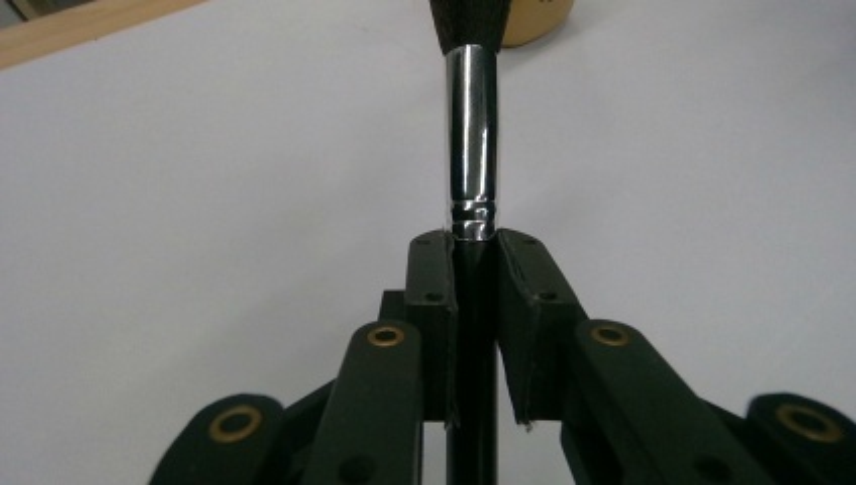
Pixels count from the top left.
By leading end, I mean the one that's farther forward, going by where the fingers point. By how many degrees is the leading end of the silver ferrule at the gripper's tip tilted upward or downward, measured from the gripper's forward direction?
73° up
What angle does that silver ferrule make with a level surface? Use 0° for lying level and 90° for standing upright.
33°
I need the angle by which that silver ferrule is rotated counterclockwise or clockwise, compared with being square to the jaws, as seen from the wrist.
0°
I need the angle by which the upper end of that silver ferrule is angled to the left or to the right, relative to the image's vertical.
0°
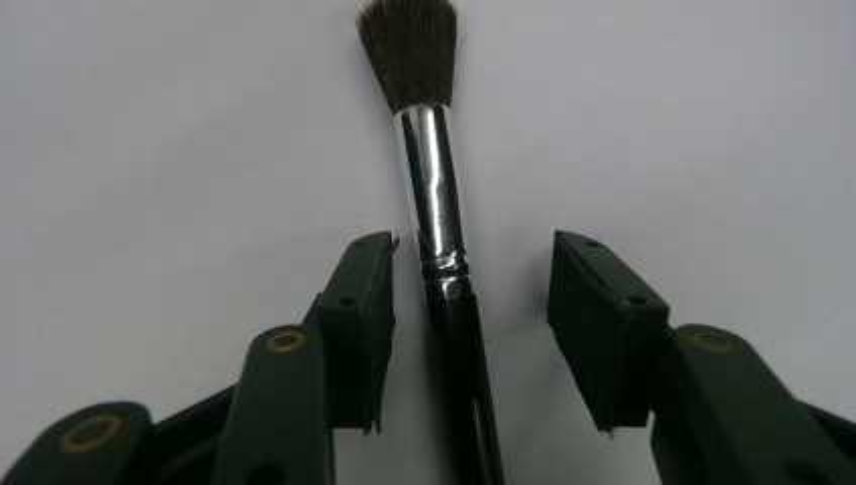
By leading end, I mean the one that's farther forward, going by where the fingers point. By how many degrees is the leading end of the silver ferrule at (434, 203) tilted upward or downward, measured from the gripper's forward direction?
66° up
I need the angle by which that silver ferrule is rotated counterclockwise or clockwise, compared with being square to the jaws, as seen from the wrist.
10° CCW
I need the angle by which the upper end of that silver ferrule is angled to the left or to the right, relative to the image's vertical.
10° left
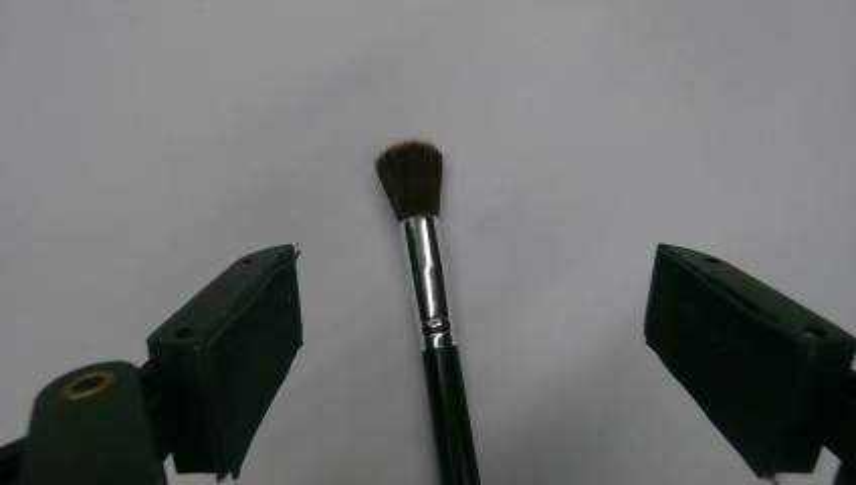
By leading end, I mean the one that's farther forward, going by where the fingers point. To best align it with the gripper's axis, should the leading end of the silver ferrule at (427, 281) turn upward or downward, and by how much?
Turn it 54° down
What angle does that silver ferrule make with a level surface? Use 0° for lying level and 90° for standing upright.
2°
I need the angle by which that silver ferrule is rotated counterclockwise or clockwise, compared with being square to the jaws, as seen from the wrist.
11° CCW
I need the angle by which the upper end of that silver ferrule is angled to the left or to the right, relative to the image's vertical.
10° left
